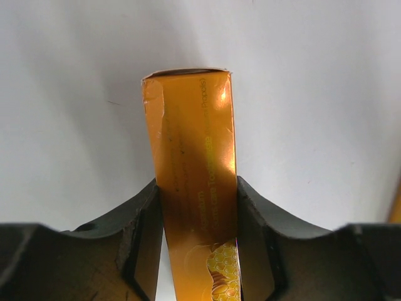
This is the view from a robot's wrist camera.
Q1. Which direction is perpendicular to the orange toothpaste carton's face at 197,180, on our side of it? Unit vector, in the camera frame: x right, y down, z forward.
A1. x=0.04, y=0.28, z=-0.96

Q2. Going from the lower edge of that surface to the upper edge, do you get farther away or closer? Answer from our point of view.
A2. Closer.

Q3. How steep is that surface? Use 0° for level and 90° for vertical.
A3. 11°.

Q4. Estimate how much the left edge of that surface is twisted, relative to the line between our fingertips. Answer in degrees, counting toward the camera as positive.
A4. 2

